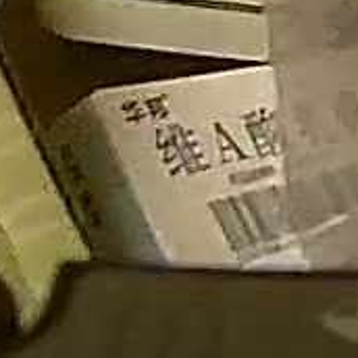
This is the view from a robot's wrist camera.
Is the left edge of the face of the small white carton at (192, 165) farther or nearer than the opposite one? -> Nearer.
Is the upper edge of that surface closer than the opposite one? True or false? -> False.
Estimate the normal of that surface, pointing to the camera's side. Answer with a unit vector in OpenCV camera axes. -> [0.53, -0.49, -0.69]
